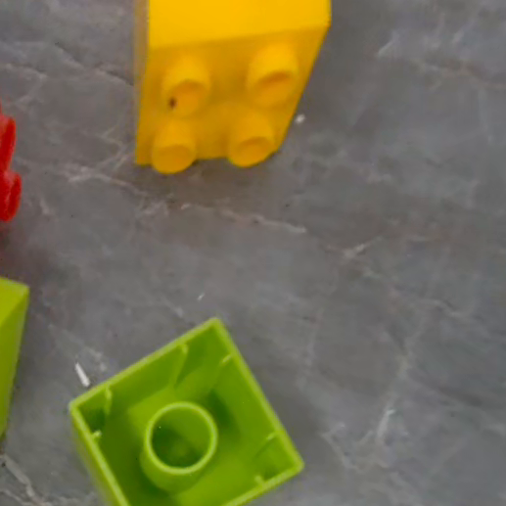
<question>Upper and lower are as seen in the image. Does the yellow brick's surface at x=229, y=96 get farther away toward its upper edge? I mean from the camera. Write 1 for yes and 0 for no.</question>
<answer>0</answer>
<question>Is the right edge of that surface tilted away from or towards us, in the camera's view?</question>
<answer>Away.</answer>
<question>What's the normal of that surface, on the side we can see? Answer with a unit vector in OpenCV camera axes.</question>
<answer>x=0.10, y=0.83, z=-0.54</answer>
